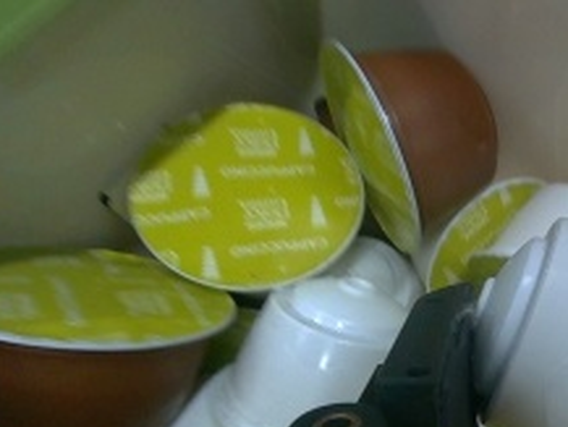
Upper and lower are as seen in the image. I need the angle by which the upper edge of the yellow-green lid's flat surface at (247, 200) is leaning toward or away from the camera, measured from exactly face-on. Away by 32°
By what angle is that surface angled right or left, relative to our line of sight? Left by 9°
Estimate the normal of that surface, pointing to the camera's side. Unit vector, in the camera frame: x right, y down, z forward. [-0.08, -0.51, -0.86]
